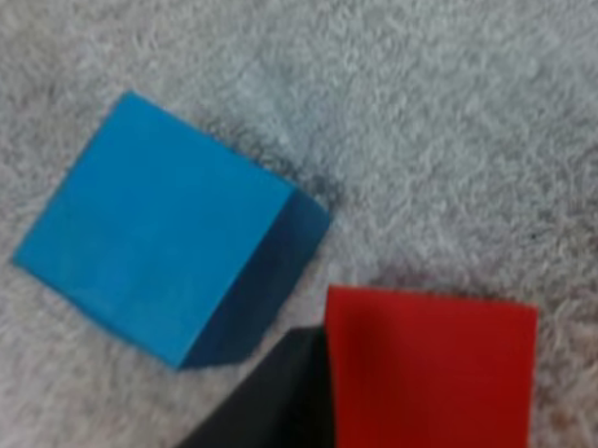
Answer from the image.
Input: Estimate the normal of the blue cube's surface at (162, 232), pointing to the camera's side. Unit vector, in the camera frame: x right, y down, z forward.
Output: x=-0.20, y=-0.17, z=-0.96
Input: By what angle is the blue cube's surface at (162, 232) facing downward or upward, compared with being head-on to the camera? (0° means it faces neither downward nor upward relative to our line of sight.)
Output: 10° upward
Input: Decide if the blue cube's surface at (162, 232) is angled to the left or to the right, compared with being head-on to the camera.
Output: to the left
